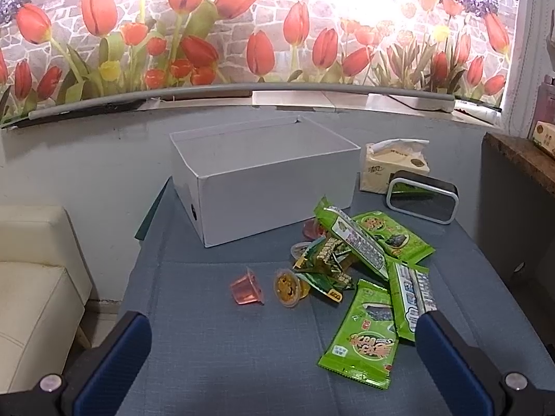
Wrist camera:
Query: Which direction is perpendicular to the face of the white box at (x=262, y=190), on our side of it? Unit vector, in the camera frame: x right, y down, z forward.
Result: x=0.47, y=0.50, z=-0.73
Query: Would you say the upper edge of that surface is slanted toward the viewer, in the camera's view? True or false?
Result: True.
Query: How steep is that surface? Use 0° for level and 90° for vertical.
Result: 89 degrees.
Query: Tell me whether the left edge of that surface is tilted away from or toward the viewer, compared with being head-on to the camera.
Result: Toward.
